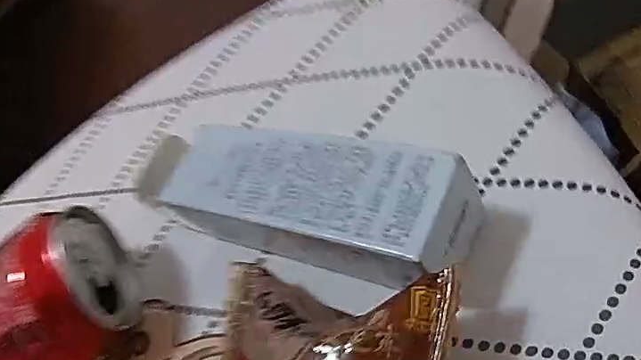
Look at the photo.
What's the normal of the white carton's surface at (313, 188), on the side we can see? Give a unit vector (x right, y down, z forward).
(-0.41, -0.54, -0.74)

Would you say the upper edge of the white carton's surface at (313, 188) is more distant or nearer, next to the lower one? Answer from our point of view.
More distant.

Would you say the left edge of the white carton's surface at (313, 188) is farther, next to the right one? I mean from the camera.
Yes.

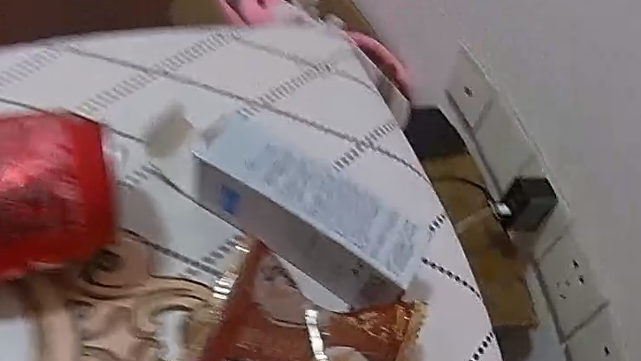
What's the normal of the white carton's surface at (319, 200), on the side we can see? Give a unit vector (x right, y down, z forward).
(0.27, -0.66, -0.70)

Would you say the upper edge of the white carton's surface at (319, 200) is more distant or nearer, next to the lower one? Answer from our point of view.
More distant.

